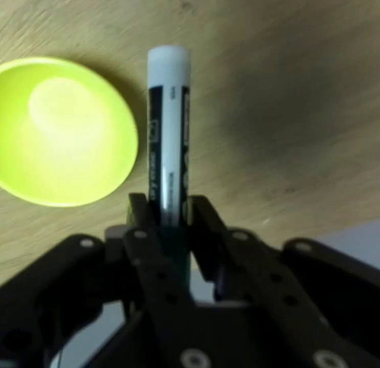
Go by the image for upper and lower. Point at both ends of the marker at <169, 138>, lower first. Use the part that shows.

<168, 226> and <171, 44>

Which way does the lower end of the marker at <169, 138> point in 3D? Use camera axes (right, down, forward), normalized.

[-0.02, 1.00, 0.06]

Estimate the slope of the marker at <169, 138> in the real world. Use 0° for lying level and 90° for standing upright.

36°.

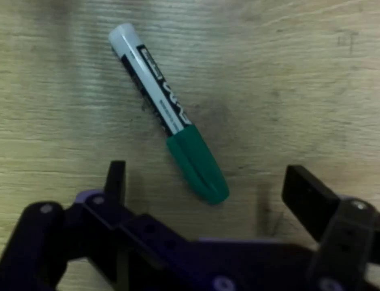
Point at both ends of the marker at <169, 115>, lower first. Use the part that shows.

<220, 202> and <118, 26>

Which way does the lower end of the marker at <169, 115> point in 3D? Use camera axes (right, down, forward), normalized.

[0.50, 0.87, 0.04]

